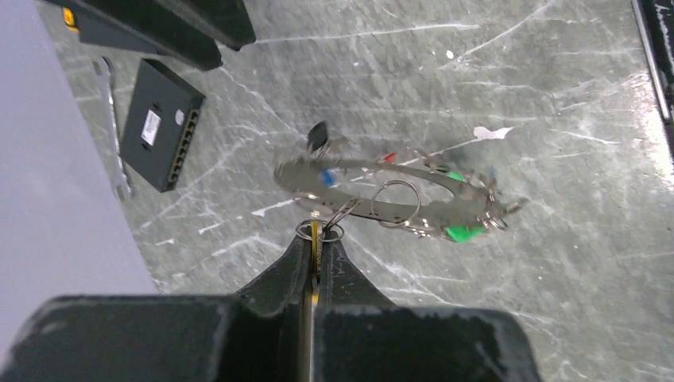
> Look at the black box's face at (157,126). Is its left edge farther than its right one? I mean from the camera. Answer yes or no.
yes
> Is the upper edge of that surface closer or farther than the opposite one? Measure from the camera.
closer
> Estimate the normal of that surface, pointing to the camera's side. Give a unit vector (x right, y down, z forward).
x=-0.40, y=0.24, z=-0.89
